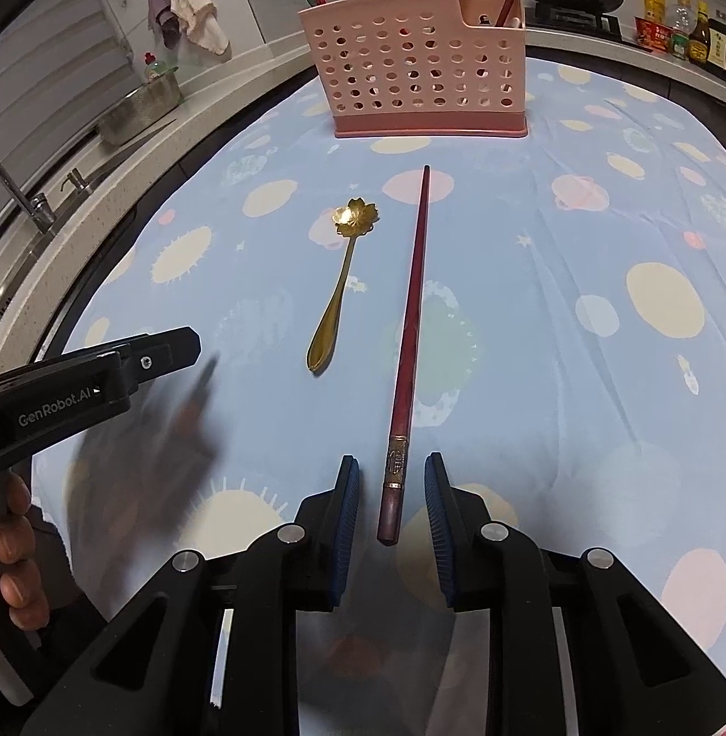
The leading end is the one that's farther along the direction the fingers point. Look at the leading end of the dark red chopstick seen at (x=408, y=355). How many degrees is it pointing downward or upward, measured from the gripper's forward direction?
48 deg up
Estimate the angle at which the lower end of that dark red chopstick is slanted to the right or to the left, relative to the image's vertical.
6 deg left
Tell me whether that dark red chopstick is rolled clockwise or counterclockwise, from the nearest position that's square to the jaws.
CW
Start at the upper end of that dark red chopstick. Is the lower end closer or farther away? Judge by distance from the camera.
closer
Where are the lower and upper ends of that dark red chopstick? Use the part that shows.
(x=386, y=545) and (x=427, y=165)
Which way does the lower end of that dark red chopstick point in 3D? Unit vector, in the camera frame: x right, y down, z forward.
[-0.15, 0.87, -0.48]
